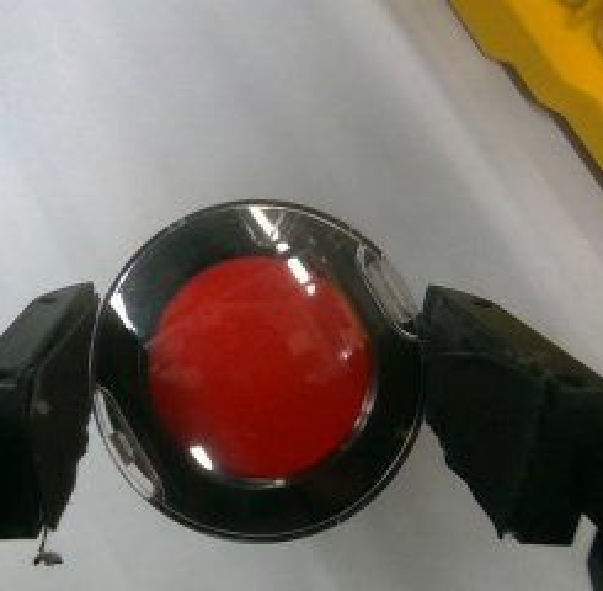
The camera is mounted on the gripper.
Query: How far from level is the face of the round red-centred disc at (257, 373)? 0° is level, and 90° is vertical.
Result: 4 deg
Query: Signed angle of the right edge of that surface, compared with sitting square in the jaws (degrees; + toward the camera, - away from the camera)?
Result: 1
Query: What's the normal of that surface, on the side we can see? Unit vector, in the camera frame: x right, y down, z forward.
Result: x=0.17, y=-0.06, z=-0.98
